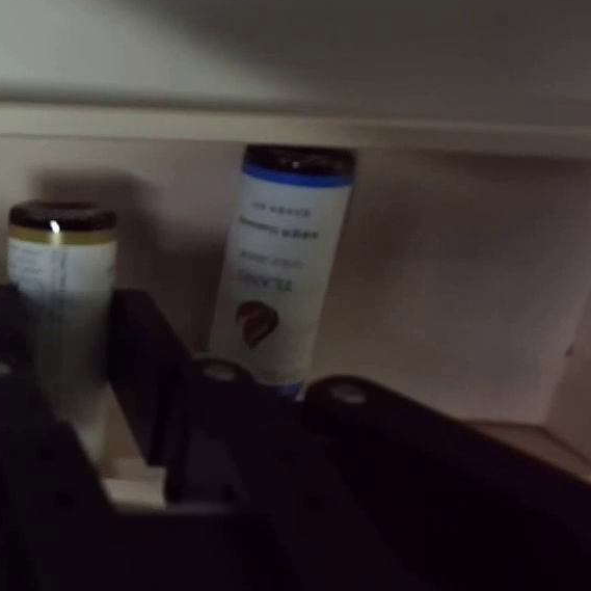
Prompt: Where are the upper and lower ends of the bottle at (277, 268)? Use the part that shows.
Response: (300, 146) and (255, 388)

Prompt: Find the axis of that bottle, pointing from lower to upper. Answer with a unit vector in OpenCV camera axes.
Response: (0.18, -0.93, -0.32)

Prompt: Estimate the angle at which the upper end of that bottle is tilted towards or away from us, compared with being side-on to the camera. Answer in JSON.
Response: {"direction": "towards", "degrees": 17}

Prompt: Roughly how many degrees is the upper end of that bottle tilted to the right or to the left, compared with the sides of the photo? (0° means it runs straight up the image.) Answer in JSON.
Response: {"direction": "right", "degrees": 11}

